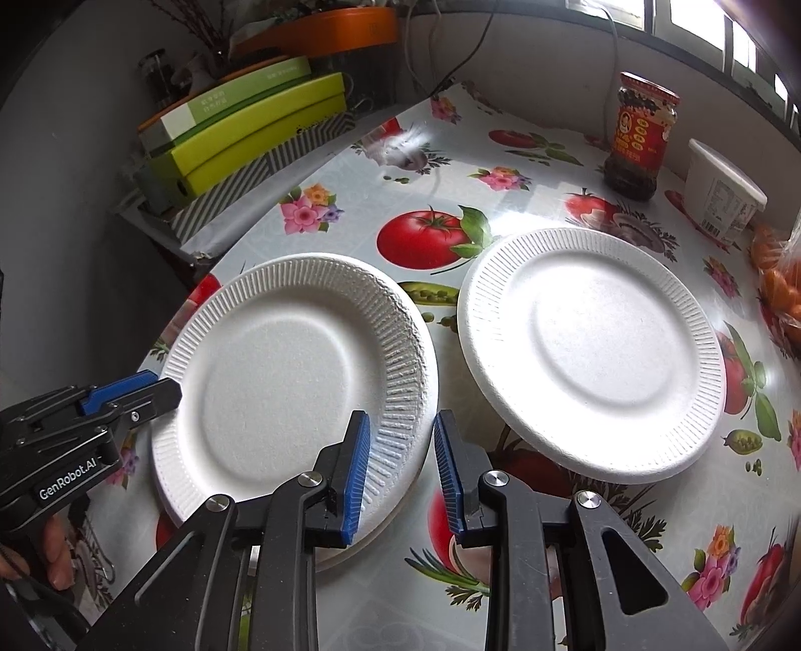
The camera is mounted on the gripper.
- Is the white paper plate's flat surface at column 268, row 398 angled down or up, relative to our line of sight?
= Up.
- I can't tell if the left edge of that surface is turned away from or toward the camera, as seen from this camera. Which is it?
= Away.
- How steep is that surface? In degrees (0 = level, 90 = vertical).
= 3°.
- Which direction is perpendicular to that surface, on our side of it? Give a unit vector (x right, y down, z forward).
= [-0.17, -0.55, -0.82]
